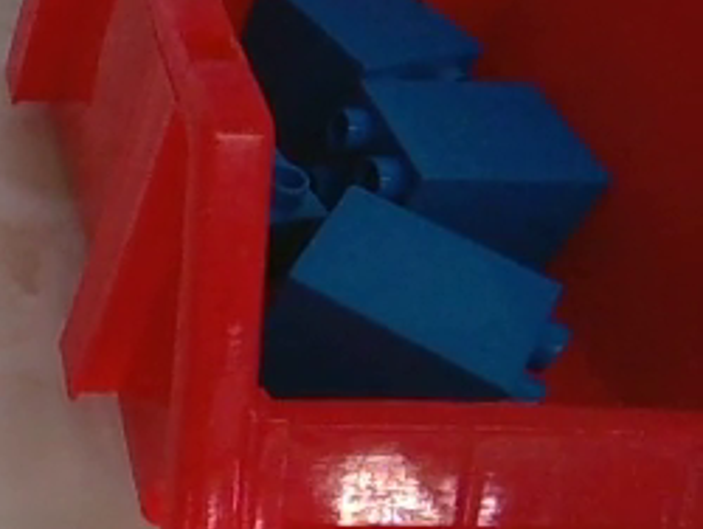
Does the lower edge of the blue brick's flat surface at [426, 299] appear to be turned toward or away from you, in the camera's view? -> Toward
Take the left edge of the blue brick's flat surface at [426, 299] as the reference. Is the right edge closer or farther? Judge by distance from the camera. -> Farther
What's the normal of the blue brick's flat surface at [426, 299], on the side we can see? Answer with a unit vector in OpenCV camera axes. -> [0.38, -0.66, -0.64]
